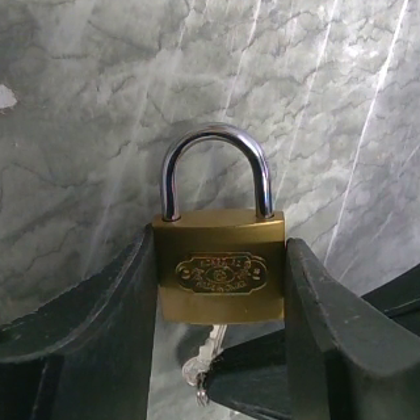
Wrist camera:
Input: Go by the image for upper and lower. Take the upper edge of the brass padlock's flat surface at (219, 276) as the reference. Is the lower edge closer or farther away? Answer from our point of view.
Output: Farther away.
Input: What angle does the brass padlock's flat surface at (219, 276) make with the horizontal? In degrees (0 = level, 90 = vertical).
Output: 41 degrees.
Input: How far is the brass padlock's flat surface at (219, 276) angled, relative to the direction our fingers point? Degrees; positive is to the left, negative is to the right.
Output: -2
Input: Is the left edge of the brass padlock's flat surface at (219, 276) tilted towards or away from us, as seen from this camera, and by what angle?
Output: 2 degrees away from us.
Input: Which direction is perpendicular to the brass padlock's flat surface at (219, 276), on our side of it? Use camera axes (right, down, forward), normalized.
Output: (-0.05, 0.36, -0.93)
